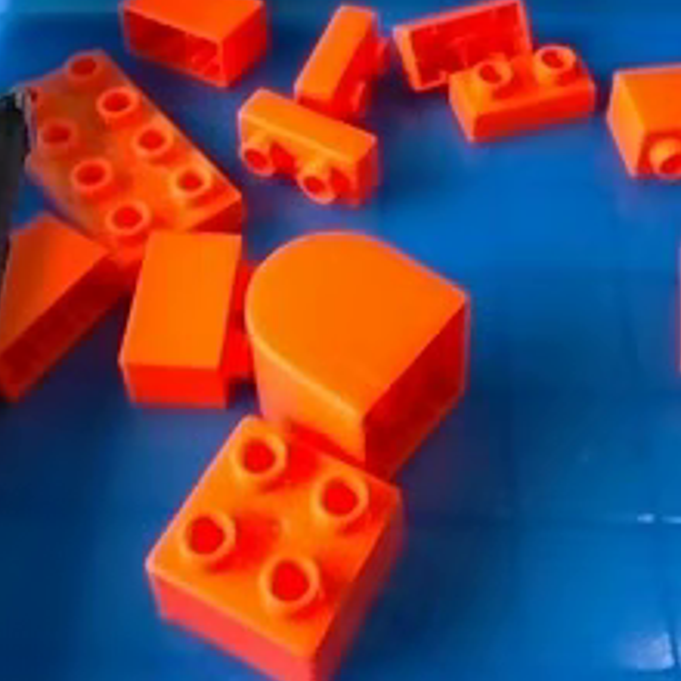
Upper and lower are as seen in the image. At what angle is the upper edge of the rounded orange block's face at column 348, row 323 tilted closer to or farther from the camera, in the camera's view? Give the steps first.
Normal (right, down, forward): [-0.04, -0.56, -0.83]
Result: 35 deg farther from the camera
